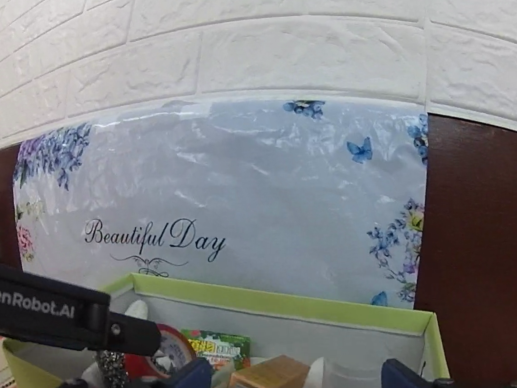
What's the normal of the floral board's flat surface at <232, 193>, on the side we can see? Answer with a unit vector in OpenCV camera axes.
(-0.33, 0.03, -0.94)
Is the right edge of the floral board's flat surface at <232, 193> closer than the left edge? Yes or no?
yes
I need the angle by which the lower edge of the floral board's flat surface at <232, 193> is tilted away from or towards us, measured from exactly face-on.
away from us by 2 degrees
